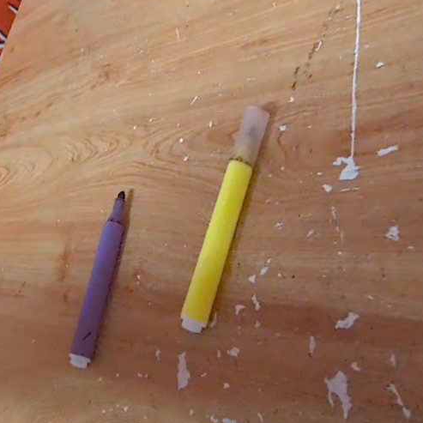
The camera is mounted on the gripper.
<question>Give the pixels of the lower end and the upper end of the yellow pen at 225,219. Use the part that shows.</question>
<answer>190,332 and 259,106</answer>
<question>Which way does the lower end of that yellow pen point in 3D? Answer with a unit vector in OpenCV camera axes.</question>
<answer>(-0.30, 0.92, -0.26)</answer>
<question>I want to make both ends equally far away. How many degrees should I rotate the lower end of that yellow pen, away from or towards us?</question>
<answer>turn it away from us by 15°</answer>
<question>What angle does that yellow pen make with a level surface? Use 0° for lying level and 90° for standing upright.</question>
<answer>0°</answer>
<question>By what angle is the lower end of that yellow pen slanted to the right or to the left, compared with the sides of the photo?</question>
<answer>left by 17°</answer>
